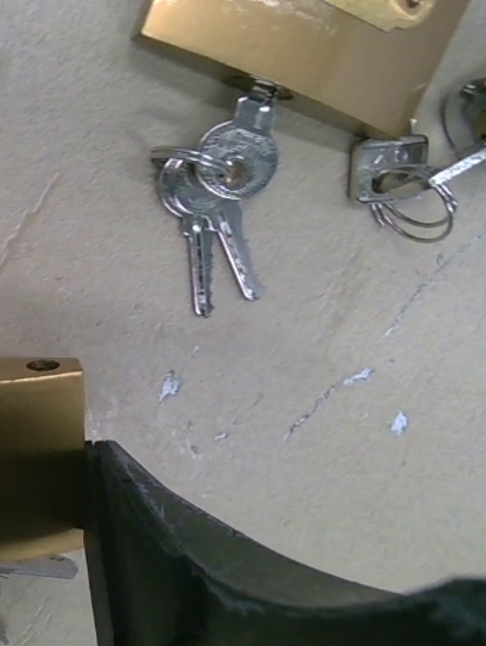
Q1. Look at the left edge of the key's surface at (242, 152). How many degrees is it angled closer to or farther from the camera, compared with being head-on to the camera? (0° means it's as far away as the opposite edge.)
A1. 16 deg closer.

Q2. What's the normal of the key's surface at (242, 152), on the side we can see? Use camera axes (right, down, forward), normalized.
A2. (0.27, 0.34, -0.90)

